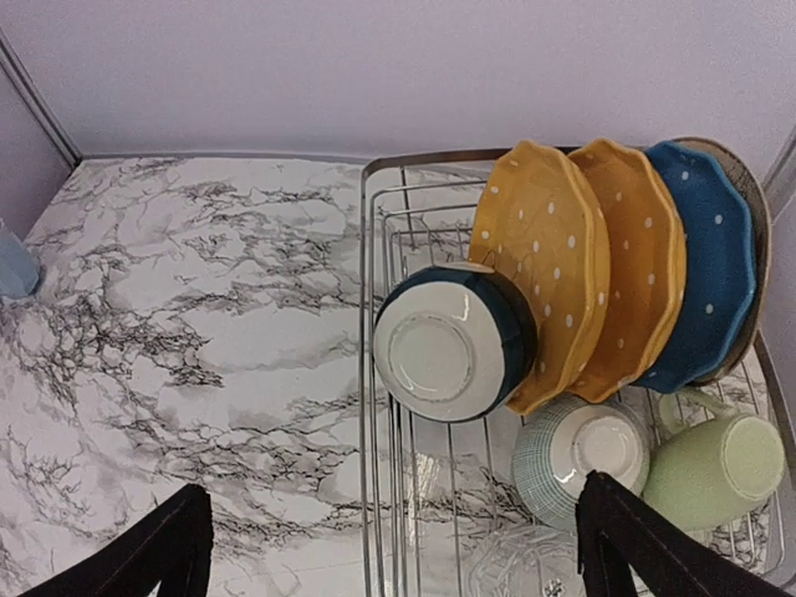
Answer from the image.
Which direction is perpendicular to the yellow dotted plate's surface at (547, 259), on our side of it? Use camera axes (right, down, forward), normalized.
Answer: [-0.98, -0.03, -0.17]
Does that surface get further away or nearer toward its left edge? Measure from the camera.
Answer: Further away.
